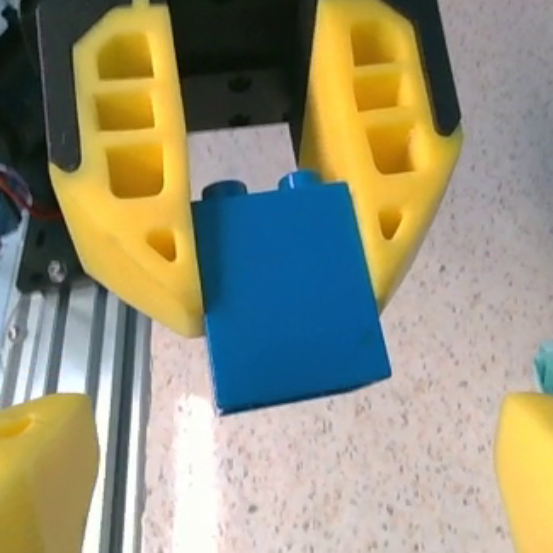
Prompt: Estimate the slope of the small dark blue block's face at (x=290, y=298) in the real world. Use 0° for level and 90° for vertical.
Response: 25°.

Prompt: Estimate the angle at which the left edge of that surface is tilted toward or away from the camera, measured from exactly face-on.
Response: Toward by 6°.

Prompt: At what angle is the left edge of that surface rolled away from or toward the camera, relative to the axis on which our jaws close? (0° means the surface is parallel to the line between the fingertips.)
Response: Toward by 6°.

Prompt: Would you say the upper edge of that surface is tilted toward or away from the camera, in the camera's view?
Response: Away.

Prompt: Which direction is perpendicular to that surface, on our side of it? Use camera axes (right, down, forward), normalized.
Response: x=0.07, y=-0.25, z=-0.97

